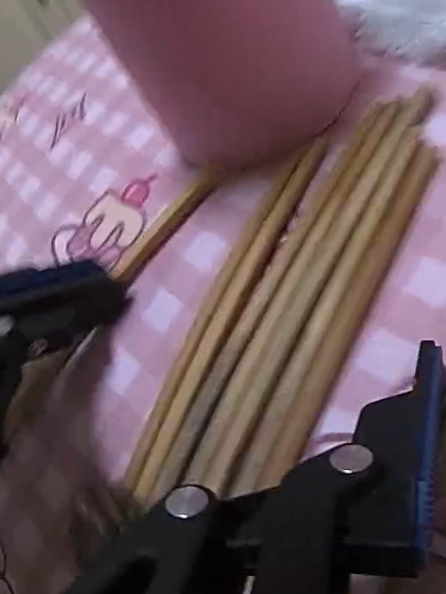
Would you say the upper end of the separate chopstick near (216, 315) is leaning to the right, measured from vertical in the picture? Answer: Yes.
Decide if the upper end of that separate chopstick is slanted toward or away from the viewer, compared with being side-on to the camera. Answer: Away.
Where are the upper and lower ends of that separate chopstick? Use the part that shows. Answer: (321, 138) and (129, 499)
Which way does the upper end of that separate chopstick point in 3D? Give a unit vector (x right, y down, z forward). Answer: [0.49, -0.85, 0.16]
